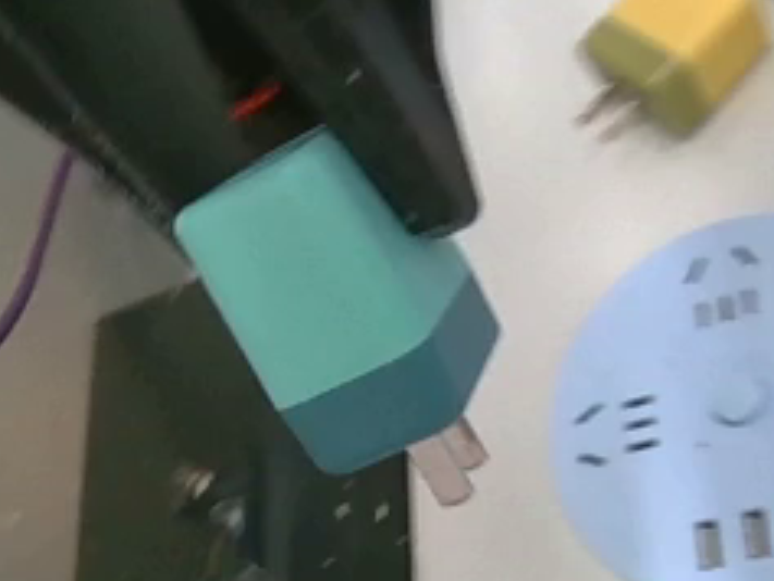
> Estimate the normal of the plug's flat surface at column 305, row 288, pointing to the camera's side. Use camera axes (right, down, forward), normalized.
[-0.20, 0.21, -0.96]
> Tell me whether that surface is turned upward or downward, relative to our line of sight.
down
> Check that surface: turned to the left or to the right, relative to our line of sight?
left
